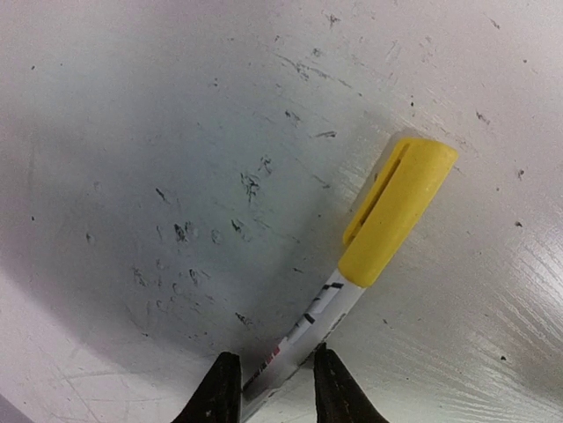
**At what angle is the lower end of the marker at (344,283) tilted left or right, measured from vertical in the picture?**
left by 35°

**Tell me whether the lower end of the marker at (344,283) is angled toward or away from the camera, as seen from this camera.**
away

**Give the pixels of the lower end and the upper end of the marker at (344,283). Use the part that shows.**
(237,417) and (435,137)

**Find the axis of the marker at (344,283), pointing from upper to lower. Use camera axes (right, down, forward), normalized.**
x=-0.47, y=0.84, z=0.27

